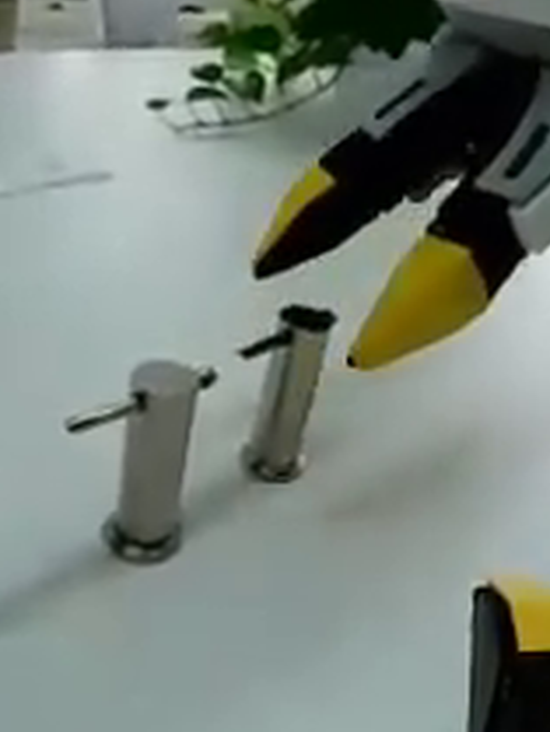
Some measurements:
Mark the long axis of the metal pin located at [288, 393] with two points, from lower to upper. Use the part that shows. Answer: [266, 480] and [307, 306]
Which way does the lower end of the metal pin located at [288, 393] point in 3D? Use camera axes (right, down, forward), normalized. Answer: (-0.18, 0.87, 0.47)
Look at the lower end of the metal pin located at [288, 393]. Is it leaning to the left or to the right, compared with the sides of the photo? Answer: left
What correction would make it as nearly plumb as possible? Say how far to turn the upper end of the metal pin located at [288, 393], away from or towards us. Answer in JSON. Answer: {"turn": "towards", "degrees": 2}
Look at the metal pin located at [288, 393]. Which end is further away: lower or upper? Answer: the lower end
